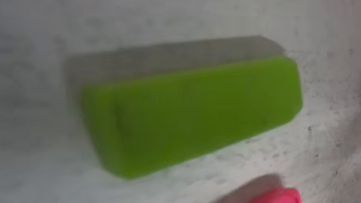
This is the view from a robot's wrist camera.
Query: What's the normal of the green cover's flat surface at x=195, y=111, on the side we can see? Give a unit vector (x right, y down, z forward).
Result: [0.57, 0.05, -0.82]
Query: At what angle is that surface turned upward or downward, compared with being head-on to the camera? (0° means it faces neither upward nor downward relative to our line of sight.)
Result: 5° downward
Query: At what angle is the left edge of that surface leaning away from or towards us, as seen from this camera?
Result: 36° towards us
